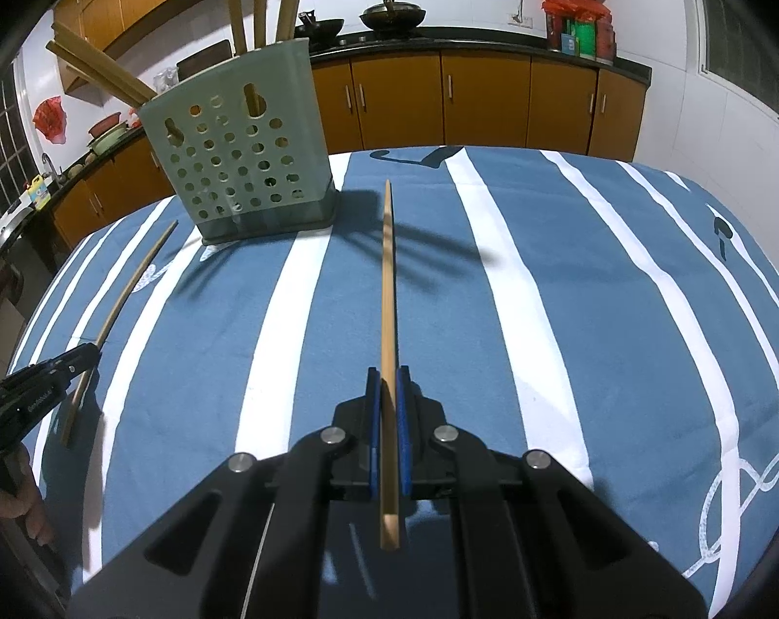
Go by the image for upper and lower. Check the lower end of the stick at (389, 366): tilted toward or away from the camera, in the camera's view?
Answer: toward the camera
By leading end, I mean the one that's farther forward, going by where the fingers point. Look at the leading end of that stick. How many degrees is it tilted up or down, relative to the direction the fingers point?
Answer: 30° up
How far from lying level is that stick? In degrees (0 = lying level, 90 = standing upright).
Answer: 4°
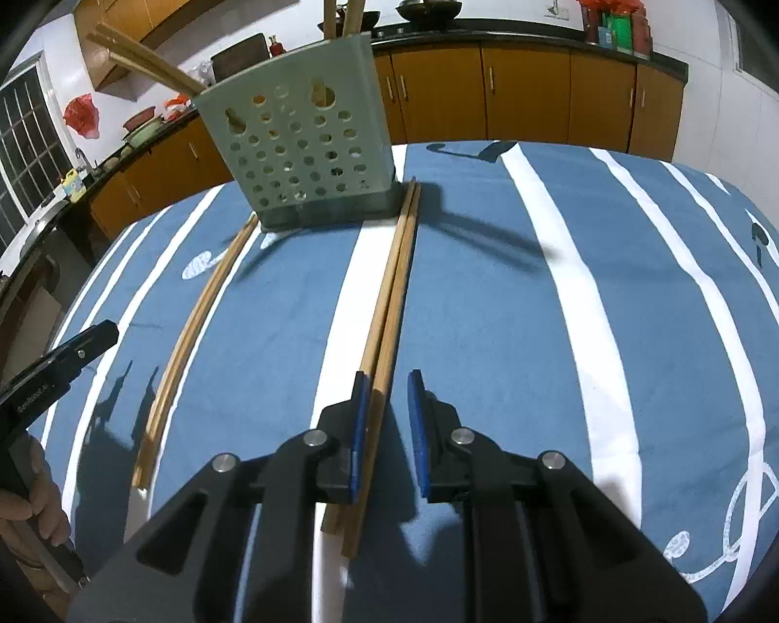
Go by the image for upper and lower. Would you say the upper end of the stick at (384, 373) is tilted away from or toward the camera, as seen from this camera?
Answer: away from the camera
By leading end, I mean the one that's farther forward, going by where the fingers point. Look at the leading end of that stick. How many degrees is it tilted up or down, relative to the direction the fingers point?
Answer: 39° up
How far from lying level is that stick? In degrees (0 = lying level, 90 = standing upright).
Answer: 1°
